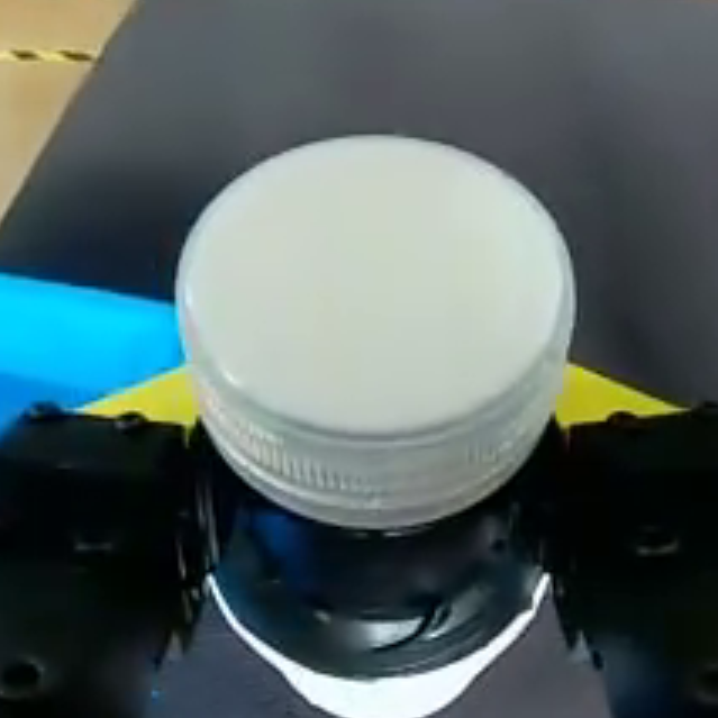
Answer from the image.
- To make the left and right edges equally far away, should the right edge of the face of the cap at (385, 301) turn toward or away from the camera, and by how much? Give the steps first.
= Normal (right, down, forward): (-0.03, -0.37, -0.93)
Result: 0°
